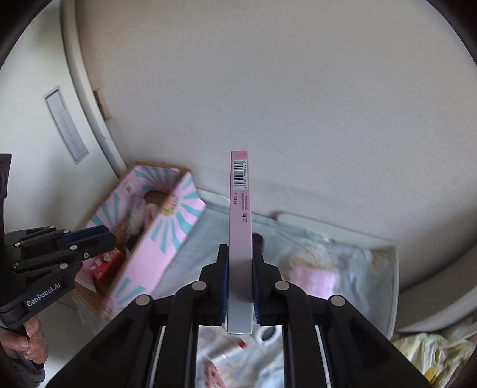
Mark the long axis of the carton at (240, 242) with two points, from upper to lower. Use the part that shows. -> (240, 149) and (241, 334)
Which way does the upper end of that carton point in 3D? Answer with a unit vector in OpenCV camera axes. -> (0.00, -0.84, 0.54)
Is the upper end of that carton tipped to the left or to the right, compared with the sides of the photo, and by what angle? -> 0°.
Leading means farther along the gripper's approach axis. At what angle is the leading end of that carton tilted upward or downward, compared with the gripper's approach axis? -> Upward by 45°.
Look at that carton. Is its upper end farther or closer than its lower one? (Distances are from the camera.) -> Farther.
